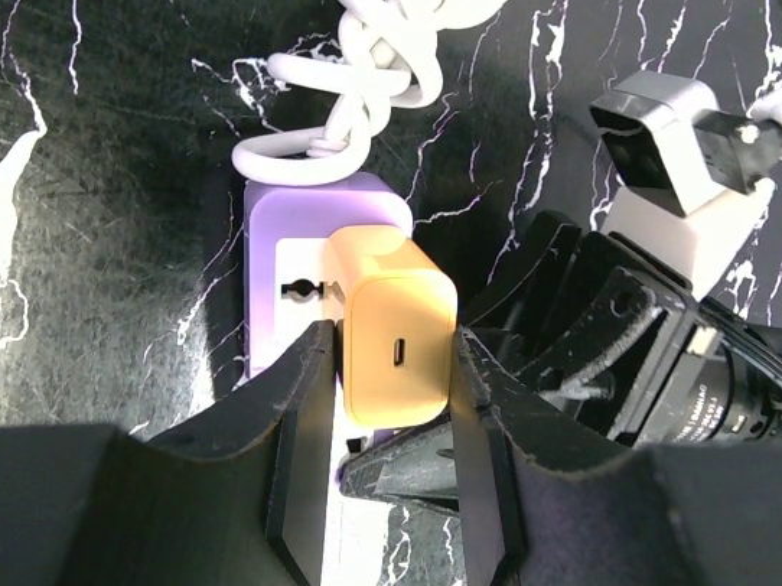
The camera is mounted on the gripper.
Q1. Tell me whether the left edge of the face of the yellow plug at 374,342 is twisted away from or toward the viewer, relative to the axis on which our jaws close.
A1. Toward.

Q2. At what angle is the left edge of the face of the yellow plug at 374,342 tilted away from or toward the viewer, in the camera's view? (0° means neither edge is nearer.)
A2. Toward by 13 degrees.

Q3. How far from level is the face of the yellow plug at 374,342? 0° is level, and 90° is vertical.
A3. 13 degrees.

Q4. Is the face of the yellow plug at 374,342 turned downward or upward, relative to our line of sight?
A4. Down.

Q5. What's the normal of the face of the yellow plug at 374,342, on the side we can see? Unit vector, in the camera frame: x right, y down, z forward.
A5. [0.24, 0.25, -0.94]

